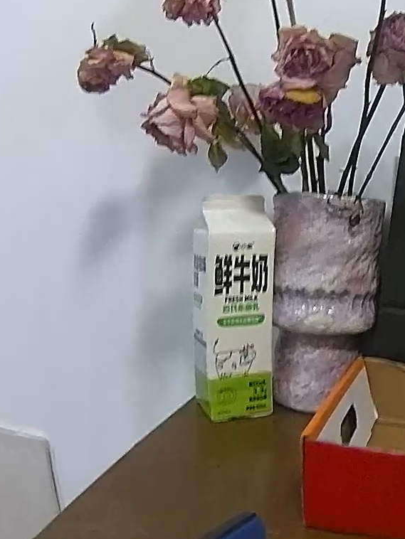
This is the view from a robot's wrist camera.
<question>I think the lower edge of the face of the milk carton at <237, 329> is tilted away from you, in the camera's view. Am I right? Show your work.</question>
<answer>Normal (right, down, forward): x=0.23, y=0.09, z=-0.97
Result: yes</answer>
